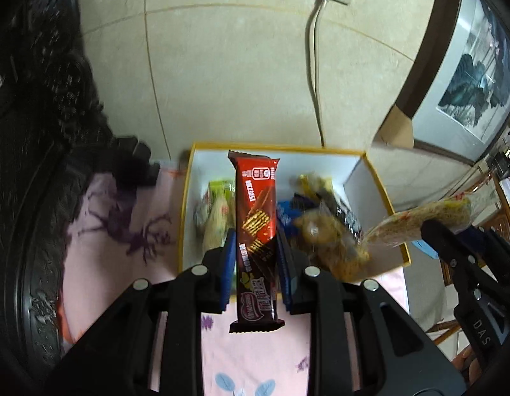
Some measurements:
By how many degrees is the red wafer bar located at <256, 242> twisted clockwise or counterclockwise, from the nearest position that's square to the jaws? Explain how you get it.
Ends: upper <256, 150>; lower <256, 333>
Axis, lower to upper (right, down, forward): [0.00, -0.97, 0.25]
Fingers: [-0.01, -0.33, 0.94]
Result: 0 deg
